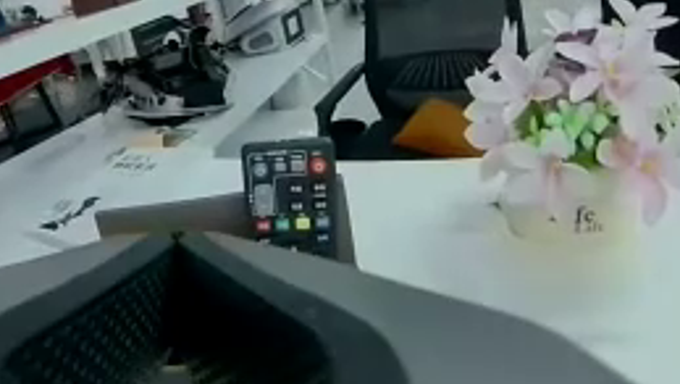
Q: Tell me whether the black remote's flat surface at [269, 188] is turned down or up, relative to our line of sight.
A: down
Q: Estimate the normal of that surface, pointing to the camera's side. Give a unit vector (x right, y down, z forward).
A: [0.13, 0.28, -0.95]
